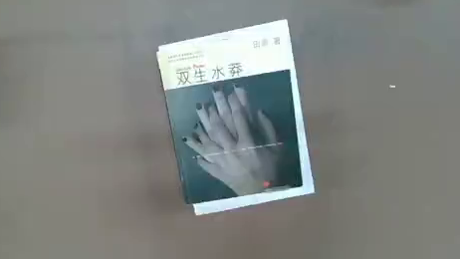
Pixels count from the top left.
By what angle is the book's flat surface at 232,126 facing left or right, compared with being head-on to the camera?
4° right
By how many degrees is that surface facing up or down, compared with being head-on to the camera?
8° down
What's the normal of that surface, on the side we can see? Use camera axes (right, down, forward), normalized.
[0.05, 0.14, -0.99]
